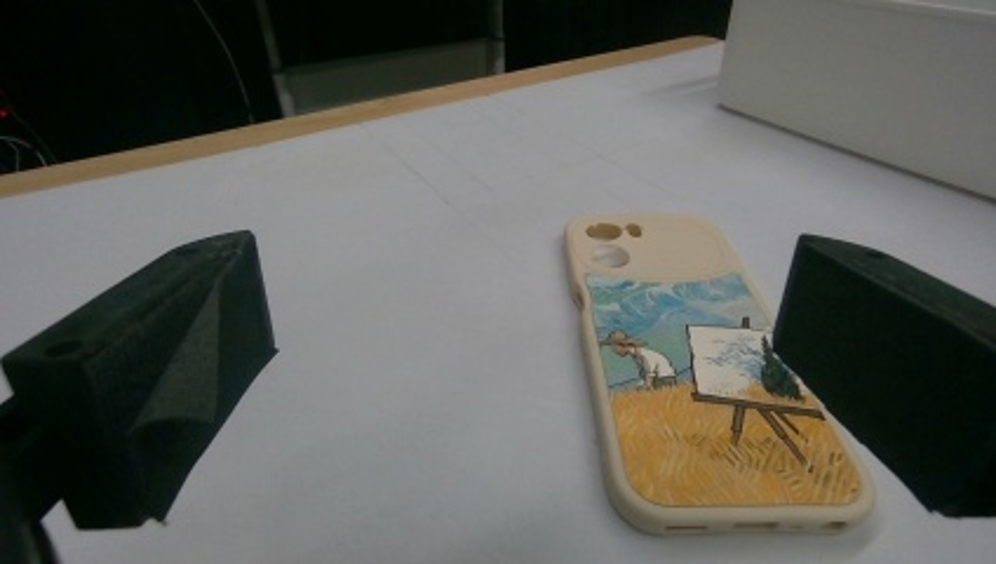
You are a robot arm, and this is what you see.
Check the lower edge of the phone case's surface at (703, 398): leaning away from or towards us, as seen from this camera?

towards us

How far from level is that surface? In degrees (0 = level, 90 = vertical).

1 deg

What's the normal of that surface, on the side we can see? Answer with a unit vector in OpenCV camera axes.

(-0.01, -0.78, -0.62)

